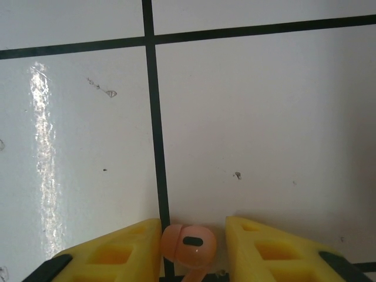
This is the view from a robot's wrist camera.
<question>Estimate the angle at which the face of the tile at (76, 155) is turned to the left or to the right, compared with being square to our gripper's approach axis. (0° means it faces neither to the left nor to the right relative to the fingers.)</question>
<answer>1 deg left</answer>
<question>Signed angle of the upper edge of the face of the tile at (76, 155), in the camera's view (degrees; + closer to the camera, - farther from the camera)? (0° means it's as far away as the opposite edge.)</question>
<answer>4</answer>
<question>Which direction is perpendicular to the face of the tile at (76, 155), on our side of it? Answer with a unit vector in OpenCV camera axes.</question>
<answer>x=-0.03, y=0.00, z=-1.00</answer>
